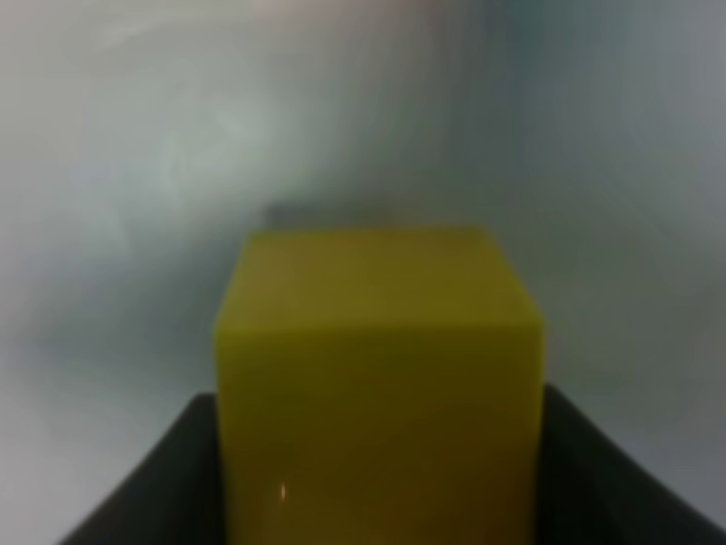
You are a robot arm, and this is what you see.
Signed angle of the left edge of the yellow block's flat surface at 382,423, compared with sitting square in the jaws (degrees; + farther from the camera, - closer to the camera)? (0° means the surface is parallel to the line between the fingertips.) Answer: 0
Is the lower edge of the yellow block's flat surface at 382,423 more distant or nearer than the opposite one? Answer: More distant.
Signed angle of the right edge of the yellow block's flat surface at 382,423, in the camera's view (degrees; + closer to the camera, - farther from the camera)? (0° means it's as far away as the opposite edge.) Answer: -5
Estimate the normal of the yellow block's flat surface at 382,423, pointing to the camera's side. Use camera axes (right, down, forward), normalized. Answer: [0.06, 0.27, -0.96]
